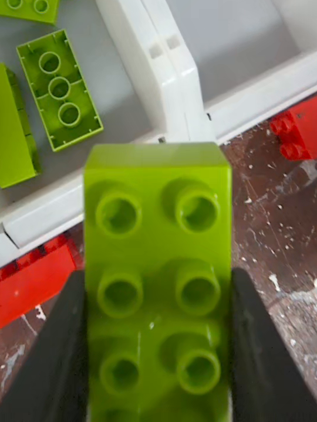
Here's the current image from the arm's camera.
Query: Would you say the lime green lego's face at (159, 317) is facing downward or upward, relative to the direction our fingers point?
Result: Upward.
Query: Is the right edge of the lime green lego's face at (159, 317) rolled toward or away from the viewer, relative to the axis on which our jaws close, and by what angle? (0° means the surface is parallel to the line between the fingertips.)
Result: 0°.
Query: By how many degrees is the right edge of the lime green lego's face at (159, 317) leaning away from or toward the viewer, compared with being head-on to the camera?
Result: 1° away from the viewer.
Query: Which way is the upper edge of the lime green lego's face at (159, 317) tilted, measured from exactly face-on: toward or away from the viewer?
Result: Toward the viewer.
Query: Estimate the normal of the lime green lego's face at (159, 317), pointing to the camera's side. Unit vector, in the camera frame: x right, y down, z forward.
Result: (0.01, 0.33, -0.94)
